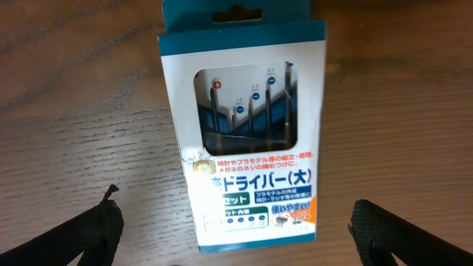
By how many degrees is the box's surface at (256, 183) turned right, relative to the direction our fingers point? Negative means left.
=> 3
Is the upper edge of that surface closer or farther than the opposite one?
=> closer
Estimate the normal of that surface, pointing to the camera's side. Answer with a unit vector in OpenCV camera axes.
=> x=0.05, y=0.36, z=-0.93
